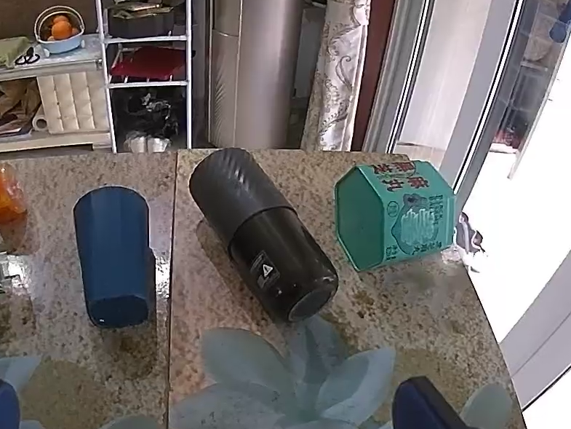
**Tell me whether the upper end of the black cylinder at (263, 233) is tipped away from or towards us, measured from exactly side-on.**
Away.

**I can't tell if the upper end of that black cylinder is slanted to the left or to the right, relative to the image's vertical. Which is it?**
Left.

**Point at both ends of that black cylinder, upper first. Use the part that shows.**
(209, 155) and (315, 313)

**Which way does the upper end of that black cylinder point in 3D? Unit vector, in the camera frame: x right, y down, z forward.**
(-0.51, -0.70, 0.50)

